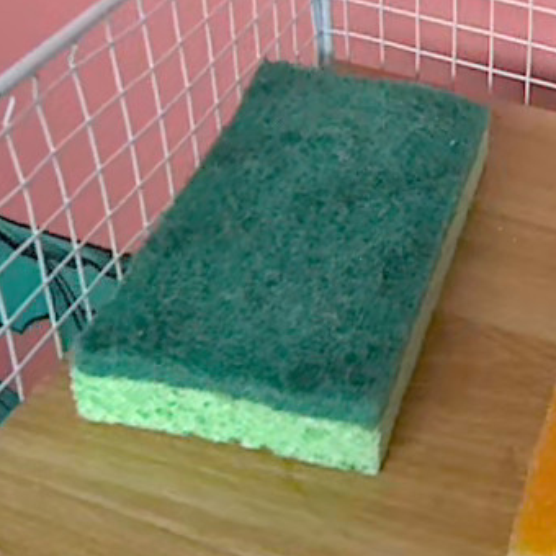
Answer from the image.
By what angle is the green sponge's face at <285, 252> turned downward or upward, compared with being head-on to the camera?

Upward by 49°.

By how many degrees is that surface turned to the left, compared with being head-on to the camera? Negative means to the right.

5

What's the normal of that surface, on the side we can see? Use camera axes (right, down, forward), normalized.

[-0.06, -0.74, -0.67]

